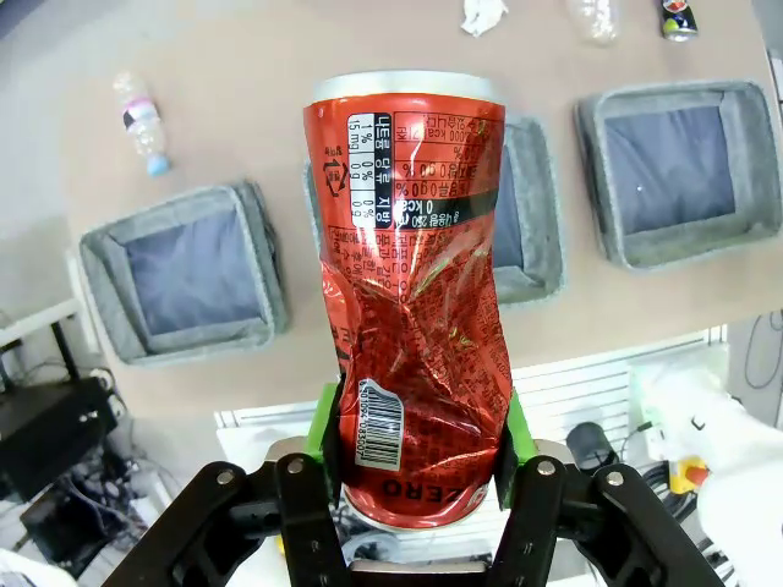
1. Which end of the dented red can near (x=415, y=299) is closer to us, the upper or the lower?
Upper
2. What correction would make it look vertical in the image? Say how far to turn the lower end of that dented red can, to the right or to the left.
Turn it left by 2 degrees
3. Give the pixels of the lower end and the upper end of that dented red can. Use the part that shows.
(x=421, y=528) and (x=406, y=70)
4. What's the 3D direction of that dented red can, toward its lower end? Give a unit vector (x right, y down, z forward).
[0.05, 0.94, 0.33]
